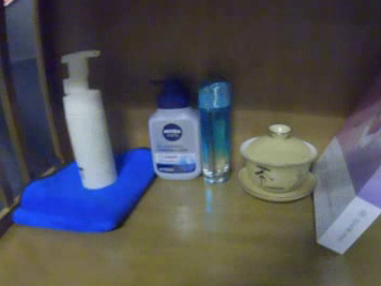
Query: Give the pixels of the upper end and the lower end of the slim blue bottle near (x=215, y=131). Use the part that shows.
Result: (x=215, y=79) and (x=215, y=182)
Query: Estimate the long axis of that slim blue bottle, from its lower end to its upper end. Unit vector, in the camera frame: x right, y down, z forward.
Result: x=-0.05, y=-0.88, z=-0.47
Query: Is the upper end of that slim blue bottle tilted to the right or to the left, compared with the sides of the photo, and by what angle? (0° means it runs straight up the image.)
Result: 0°
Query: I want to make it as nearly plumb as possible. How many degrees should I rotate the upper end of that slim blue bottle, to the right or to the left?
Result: turn it 1° to the left
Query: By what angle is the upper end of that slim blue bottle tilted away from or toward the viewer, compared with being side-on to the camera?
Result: 27° toward the viewer
